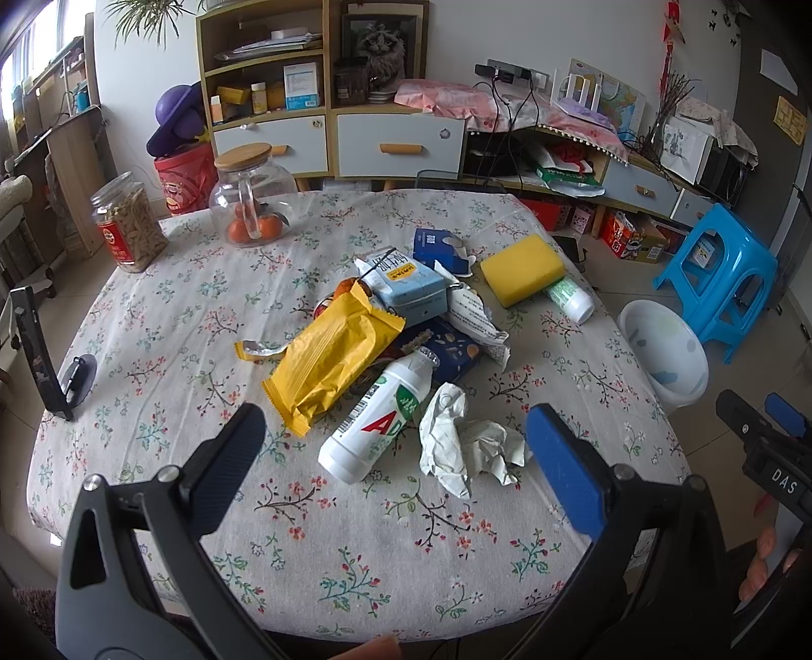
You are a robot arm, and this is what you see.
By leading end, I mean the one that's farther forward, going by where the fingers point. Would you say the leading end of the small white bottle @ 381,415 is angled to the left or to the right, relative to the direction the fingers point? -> Right
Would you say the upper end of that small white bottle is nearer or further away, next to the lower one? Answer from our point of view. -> Further away
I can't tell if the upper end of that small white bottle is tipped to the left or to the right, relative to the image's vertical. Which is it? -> Right
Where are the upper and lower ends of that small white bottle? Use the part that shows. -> 428,355 and 331,474
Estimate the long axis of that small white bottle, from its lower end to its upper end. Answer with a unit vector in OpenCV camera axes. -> x=0.59, y=-0.71, z=0.39
